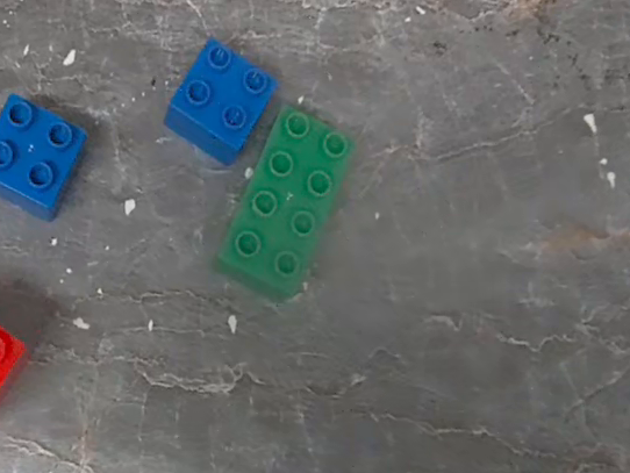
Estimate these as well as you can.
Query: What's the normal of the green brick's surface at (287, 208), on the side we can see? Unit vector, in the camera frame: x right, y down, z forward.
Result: [0.21, -0.25, -0.95]
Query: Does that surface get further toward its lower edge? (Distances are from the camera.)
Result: No
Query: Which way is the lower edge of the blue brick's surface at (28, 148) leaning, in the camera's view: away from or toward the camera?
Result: Toward
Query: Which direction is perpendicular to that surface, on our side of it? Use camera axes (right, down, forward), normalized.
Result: [0.25, -0.25, -0.93]
